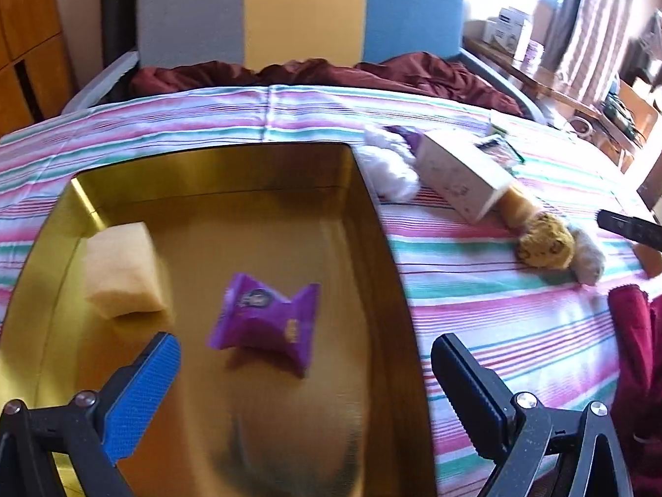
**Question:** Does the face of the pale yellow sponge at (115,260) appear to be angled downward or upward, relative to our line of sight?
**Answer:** up

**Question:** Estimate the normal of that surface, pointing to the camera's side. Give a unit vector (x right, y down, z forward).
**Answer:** (0.13, -0.63, -0.77)

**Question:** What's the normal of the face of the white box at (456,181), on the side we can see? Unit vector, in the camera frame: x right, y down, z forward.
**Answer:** (-0.80, 0.37, -0.47)

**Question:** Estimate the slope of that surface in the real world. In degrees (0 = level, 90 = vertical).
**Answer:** 86°

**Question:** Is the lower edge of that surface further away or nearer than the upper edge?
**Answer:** further away

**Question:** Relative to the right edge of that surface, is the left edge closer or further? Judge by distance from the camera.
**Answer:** further

